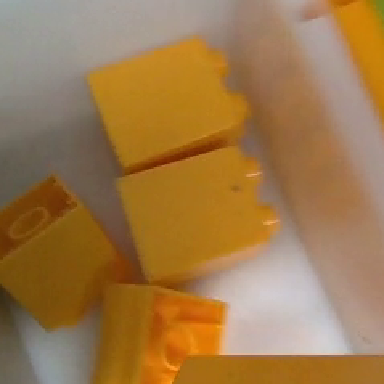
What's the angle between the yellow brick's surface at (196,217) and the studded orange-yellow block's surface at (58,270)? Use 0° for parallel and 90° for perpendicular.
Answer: 33°.
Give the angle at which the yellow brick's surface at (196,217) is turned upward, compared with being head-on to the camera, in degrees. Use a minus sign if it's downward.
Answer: 11
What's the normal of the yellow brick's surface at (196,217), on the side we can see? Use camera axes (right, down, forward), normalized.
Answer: (0.01, -0.23, -0.97)
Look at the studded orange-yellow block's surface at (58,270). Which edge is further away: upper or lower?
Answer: The lower edge.
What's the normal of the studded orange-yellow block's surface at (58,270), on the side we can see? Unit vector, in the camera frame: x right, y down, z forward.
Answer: (0.29, 0.27, -0.92)
